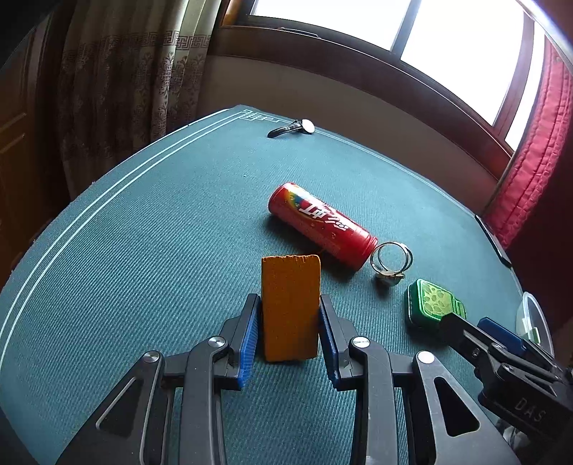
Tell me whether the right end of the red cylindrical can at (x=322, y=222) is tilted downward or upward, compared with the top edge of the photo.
Down.
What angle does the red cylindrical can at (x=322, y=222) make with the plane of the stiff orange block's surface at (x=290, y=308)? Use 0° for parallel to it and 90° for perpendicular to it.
20°.
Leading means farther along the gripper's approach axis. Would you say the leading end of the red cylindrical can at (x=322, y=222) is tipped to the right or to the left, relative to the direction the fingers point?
Left.
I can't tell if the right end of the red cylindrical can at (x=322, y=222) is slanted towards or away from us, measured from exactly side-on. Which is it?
Towards.
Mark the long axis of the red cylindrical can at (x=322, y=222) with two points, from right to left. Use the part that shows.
(x=369, y=255) and (x=274, y=191)
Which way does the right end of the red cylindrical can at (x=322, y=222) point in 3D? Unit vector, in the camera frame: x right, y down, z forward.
[0.79, 0.55, -0.28]
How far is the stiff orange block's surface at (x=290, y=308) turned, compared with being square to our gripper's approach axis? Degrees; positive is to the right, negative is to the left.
5
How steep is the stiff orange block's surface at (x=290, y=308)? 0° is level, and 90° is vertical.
45°.
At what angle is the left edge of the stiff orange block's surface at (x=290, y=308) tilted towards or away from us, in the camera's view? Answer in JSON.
{"direction": "towards", "degrees": 7}
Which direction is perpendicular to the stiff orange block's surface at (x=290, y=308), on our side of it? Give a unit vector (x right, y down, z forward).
[0.10, -0.01, -1.00]
